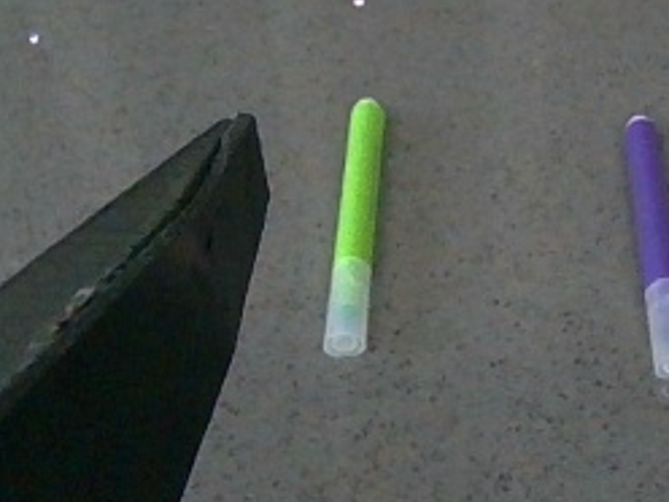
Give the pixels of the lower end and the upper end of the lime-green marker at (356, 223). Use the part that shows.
(344, 355) and (368, 98)
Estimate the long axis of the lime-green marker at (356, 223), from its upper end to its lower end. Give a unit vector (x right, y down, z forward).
[-0.07, 0.76, -0.65]
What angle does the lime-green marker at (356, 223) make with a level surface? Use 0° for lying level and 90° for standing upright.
3°
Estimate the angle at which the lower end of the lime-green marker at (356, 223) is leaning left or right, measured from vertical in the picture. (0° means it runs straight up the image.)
left by 5°
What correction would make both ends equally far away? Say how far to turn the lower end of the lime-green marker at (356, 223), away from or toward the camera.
turn it away from the camera by 42°
